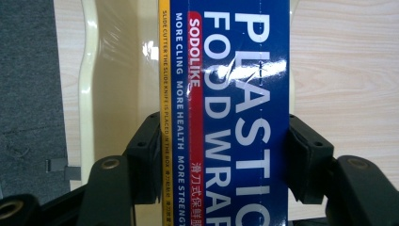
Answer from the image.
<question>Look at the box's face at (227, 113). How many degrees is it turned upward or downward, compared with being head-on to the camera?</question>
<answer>2 degrees down</answer>
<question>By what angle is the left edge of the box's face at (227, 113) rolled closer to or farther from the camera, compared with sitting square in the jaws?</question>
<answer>4 degrees closer</answer>
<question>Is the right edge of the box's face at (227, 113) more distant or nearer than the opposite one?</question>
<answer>More distant</answer>
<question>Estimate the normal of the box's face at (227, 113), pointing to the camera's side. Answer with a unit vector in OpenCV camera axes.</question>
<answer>x=0.08, y=0.04, z=-1.00</answer>
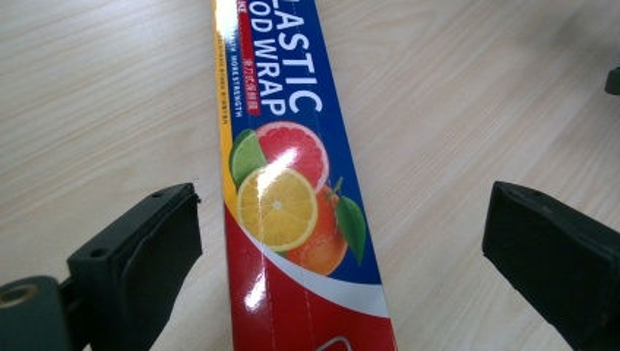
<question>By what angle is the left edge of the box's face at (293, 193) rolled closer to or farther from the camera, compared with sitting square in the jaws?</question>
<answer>8 degrees closer</answer>
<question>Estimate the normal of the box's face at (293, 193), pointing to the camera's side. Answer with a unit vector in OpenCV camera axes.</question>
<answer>x=0.14, y=-0.38, z=-0.91</answer>
